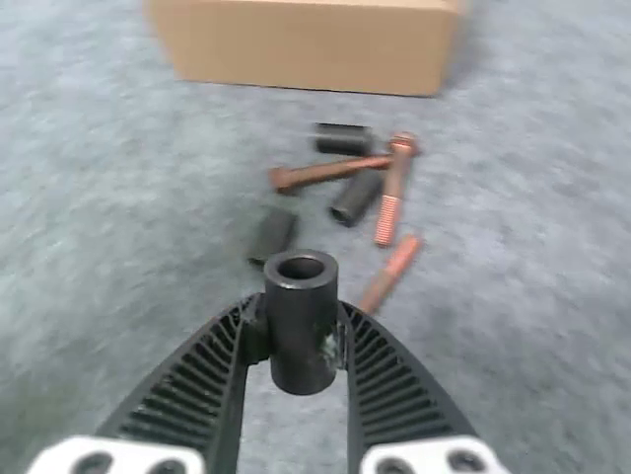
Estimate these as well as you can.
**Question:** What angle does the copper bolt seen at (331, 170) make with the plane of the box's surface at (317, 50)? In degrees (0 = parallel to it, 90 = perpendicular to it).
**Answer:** 24°

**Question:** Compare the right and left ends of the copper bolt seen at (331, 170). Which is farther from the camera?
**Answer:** The right end

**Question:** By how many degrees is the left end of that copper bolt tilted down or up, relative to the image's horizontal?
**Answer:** 12° down

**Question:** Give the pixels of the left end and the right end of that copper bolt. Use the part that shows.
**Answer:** (270, 183) and (392, 158)

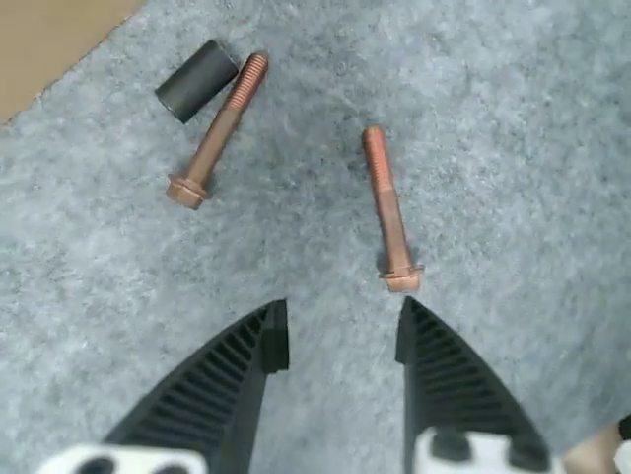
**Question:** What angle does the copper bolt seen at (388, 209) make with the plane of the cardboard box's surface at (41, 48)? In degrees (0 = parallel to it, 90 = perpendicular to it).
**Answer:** 59°

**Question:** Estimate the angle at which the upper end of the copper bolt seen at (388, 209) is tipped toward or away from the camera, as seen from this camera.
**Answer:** 5° away from the camera

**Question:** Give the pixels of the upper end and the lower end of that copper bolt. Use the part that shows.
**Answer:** (371, 126) and (405, 292)

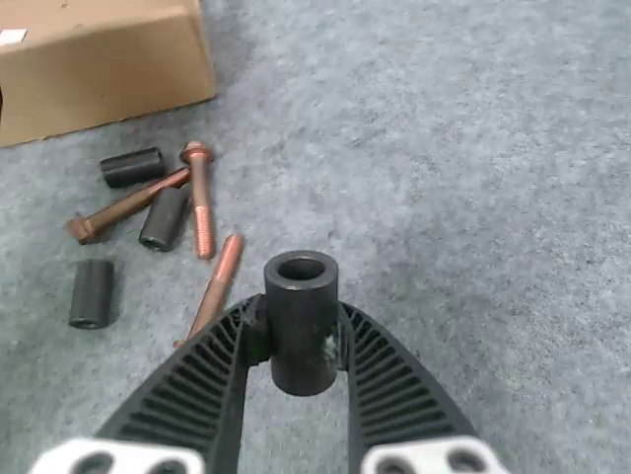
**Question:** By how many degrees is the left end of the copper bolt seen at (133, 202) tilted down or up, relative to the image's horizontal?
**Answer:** 30° down

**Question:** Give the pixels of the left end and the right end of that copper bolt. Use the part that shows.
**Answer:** (73, 237) and (189, 170)

